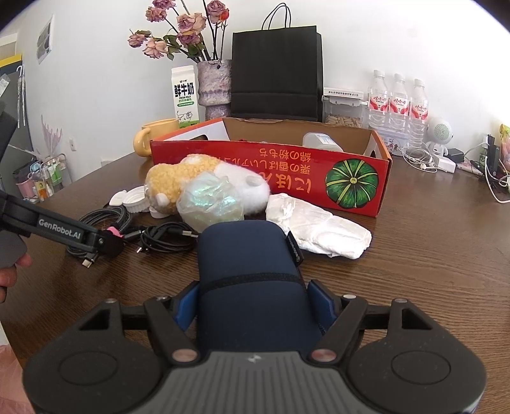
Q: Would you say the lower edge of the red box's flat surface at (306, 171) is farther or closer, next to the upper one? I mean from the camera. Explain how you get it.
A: Normal (right, down, forward): x=-0.37, y=0.48, z=-0.79
Result: Farther
